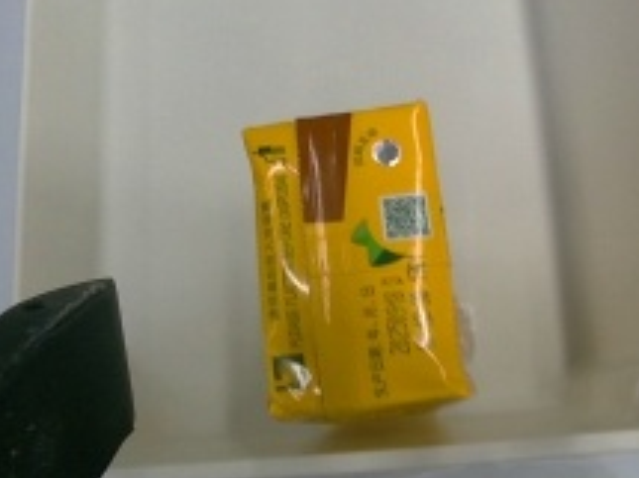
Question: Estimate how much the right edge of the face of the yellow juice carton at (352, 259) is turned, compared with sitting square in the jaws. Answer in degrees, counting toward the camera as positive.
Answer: 3

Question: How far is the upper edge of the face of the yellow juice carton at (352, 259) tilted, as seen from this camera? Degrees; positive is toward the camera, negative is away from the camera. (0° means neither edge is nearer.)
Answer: -14

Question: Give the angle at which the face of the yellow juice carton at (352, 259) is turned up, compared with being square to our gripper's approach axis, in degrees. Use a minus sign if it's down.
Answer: 30

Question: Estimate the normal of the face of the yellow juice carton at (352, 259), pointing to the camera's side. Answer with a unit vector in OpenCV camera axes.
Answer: [-0.17, -0.26, -0.95]

